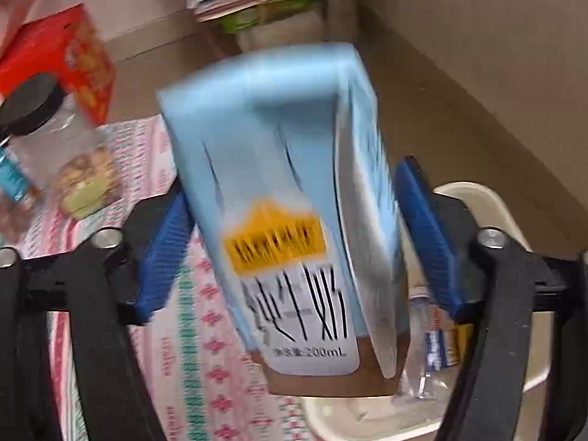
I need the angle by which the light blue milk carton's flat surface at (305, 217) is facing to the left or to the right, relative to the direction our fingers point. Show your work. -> Normal (right, down, forward): x=-0.05, y=0.33, z=-0.94
Fingers: x=0.02, y=-0.61, z=0.79
Result: left by 2°
